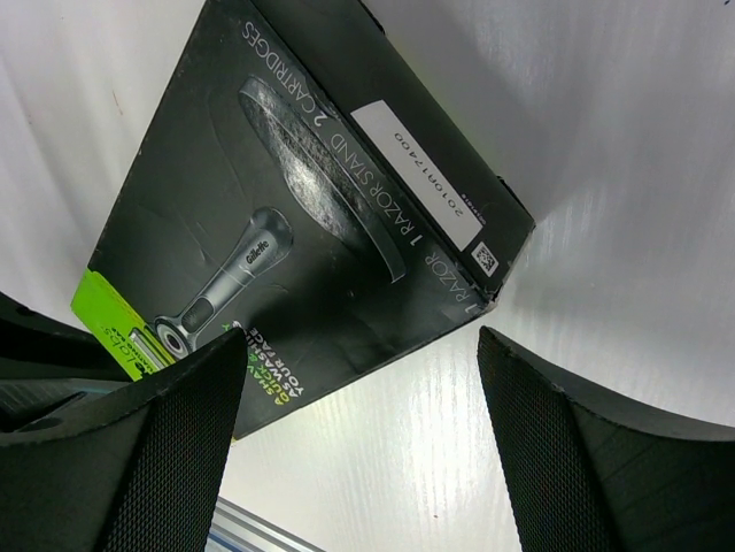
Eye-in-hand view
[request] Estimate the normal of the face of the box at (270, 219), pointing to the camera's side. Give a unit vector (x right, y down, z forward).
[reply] x=-0.47, y=0.44, z=-0.77
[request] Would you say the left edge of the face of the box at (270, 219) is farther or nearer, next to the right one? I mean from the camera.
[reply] Farther
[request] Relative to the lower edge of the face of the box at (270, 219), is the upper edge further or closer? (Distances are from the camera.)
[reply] Closer
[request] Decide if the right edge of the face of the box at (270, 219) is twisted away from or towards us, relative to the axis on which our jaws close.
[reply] Towards us
